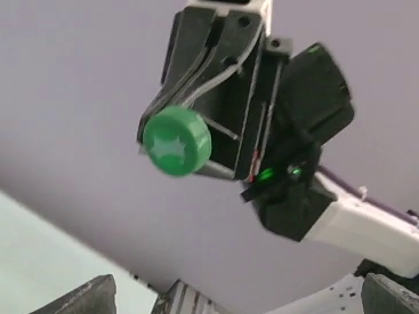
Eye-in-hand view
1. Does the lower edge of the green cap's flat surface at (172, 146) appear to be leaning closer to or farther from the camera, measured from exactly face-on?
Farther
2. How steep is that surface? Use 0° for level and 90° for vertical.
82 deg
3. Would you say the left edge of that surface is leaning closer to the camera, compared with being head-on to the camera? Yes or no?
No
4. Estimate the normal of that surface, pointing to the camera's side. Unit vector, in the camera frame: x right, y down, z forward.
[-0.35, 0.24, -0.91]
